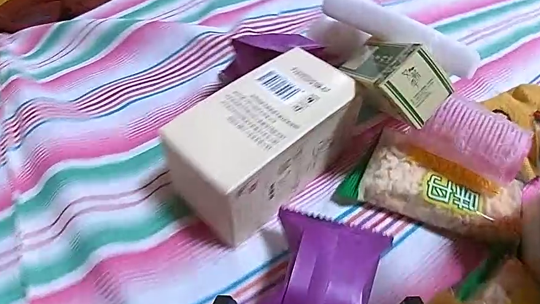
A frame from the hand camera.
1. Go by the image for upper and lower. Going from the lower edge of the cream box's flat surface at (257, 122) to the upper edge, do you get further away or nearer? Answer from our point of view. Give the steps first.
Normal (right, down, forward): [0.05, -0.61, -0.79]
Result: Further away
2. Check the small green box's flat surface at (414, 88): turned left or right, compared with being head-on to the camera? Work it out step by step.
Normal (right, down, forward): [0.10, 0.27, -0.96]
Result: Right
